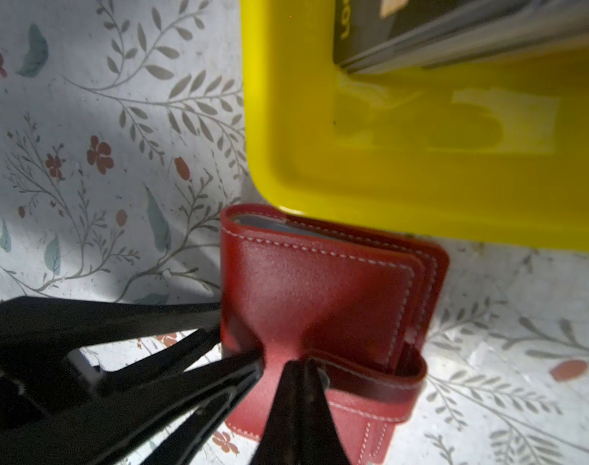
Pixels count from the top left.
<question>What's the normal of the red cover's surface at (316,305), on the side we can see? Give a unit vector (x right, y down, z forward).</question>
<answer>x=-0.28, y=0.29, z=-0.92</answer>
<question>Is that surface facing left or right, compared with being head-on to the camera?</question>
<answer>left</answer>
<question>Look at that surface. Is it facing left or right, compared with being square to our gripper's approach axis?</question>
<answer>left</answer>
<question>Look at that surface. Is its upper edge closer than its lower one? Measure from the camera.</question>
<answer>yes</answer>
